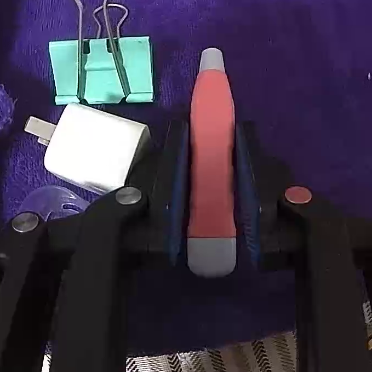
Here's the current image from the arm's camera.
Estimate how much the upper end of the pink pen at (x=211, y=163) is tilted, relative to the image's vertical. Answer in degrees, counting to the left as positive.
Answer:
0
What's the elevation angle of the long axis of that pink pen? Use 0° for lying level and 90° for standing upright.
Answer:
1 degree
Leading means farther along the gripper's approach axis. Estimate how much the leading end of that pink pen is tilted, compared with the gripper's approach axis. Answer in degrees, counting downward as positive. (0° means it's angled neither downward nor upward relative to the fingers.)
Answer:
-40
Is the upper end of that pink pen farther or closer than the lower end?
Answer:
farther
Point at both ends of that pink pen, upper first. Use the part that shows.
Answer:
(x=212, y=48) and (x=210, y=276)
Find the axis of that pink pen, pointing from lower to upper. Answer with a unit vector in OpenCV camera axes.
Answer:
(0.04, -0.98, 0.18)
